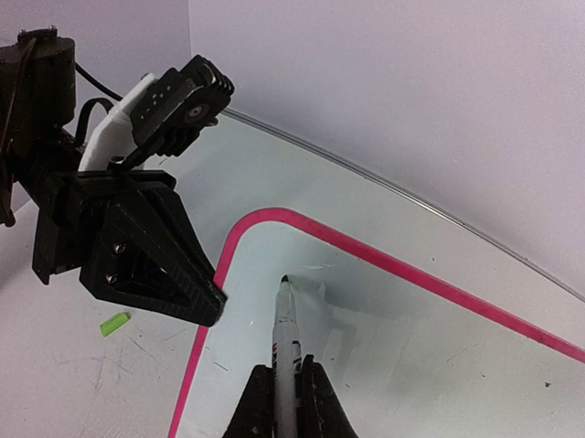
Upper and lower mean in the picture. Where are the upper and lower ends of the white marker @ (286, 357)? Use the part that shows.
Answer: (286, 276) and (287, 437)
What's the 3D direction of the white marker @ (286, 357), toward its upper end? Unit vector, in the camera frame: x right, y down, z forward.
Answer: (-0.02, -0.33, 0.94)
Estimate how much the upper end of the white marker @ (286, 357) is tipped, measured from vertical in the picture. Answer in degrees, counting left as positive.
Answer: 0
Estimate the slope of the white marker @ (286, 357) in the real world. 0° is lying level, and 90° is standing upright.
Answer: 30 degrees
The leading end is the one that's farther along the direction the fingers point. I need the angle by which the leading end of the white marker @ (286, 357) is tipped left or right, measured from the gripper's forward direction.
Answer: 0 degrees
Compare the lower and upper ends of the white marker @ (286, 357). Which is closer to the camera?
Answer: lower
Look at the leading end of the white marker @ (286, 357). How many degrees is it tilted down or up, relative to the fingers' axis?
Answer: down by 7 degrees
